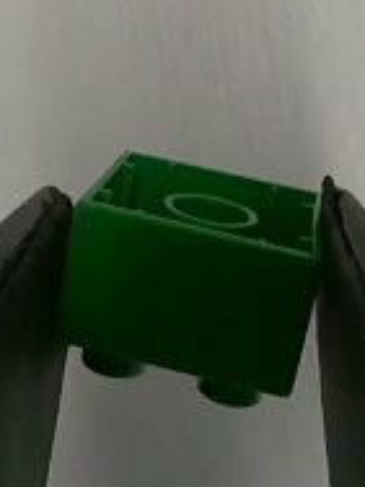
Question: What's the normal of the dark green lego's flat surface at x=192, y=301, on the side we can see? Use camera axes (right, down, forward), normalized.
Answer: [-0.22, 0.31, -0.92]

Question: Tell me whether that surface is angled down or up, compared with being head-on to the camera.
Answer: Down.

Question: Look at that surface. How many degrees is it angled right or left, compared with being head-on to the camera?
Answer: 13 deg left.

